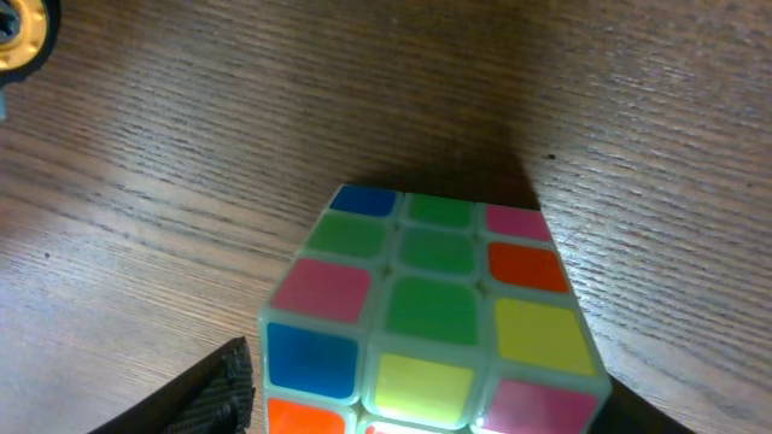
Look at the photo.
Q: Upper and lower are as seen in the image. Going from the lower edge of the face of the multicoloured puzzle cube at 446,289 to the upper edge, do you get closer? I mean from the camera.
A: no
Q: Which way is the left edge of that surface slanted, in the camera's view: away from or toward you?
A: toward
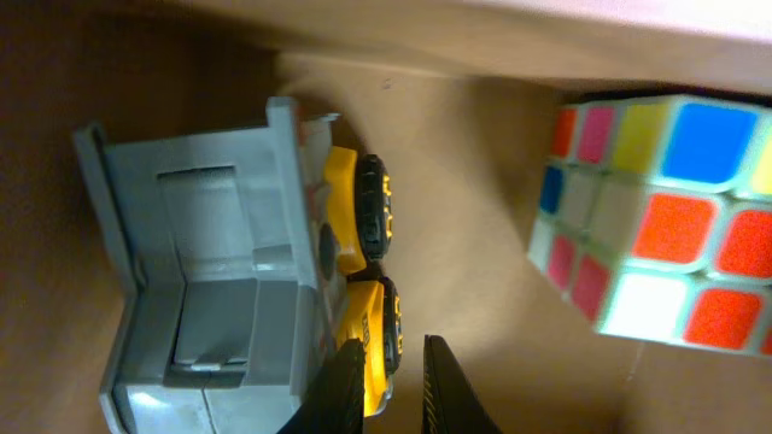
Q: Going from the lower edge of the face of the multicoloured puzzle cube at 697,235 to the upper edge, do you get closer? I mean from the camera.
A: yes
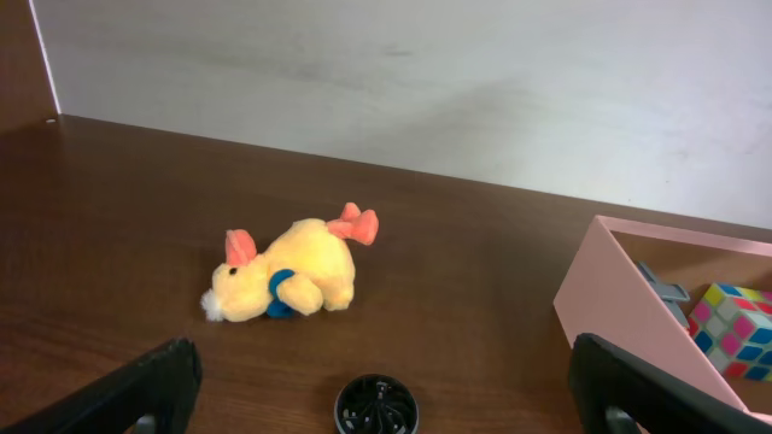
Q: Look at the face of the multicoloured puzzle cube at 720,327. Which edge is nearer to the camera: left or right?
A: right
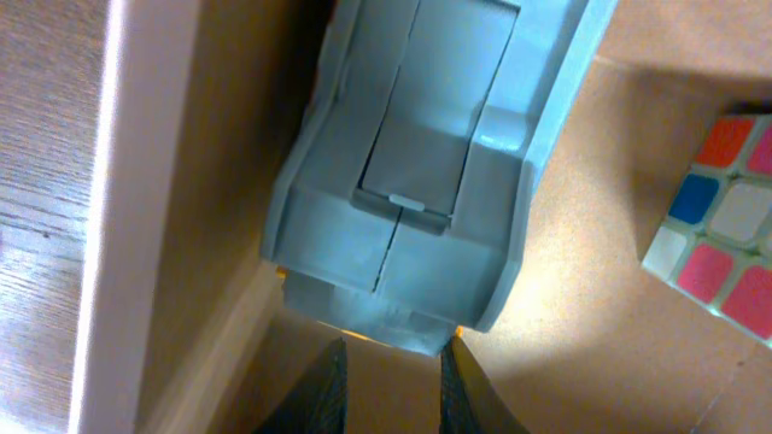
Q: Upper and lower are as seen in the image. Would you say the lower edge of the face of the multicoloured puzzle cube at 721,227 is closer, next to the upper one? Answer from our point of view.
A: yes
